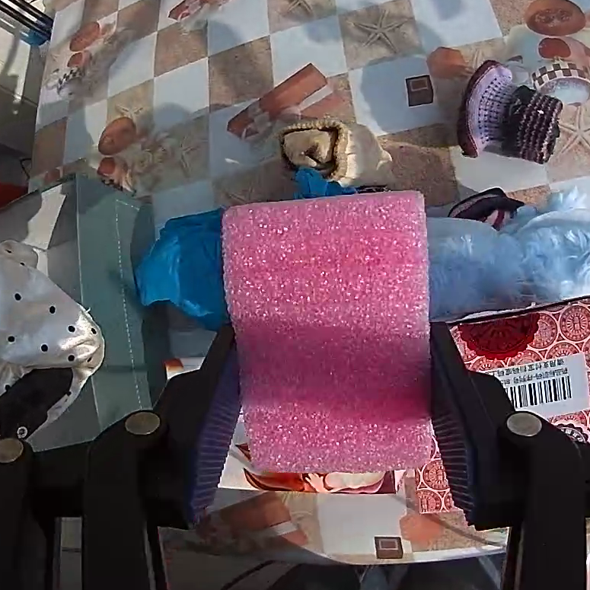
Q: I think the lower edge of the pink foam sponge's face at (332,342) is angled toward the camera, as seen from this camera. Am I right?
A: No.
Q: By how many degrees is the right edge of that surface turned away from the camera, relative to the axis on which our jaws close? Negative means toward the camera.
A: -6
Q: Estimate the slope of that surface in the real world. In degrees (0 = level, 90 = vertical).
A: 19°.
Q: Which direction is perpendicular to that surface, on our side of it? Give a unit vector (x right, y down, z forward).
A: [-0.18, 0.24, -0.95]
